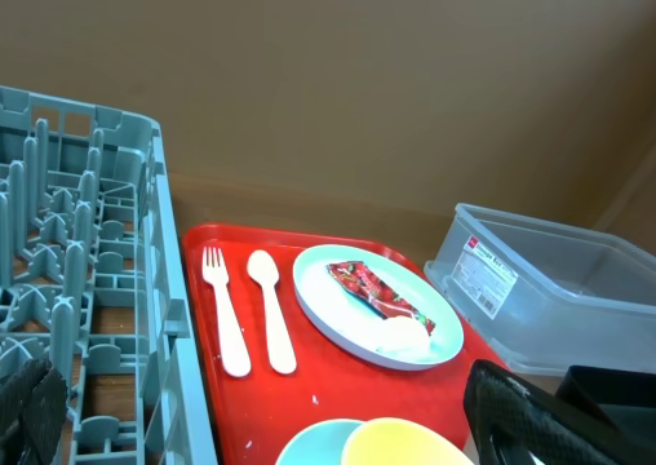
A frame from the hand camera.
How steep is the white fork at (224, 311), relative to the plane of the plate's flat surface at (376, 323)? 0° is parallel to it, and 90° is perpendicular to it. 3°
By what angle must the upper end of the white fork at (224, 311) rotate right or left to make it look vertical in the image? turn it right by 13°
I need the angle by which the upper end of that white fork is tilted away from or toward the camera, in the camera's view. away by 47°
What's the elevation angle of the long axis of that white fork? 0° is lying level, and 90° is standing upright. 1°
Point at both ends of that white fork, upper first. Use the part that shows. (209, 247) and (240, 377)
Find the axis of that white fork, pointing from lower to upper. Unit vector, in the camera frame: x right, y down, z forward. [-0.35, -0.53, 0.77]
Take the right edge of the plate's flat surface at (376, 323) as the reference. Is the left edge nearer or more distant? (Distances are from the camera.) nearer
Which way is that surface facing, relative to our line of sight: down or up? up
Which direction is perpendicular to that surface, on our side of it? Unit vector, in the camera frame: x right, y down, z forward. [0.32, -0.82, -0.48]
